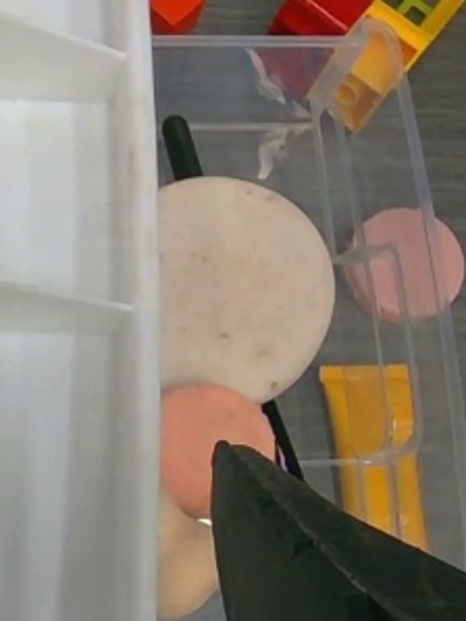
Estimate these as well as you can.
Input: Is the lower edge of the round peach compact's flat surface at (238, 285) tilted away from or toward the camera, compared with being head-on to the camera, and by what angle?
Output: Toward the camera by 14 degrees.
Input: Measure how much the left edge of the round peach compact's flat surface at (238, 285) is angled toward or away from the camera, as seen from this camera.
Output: Toward the camera by 5 degrees.
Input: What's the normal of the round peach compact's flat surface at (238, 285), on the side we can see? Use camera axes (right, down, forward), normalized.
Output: (0.08, -0.22, -0.97)
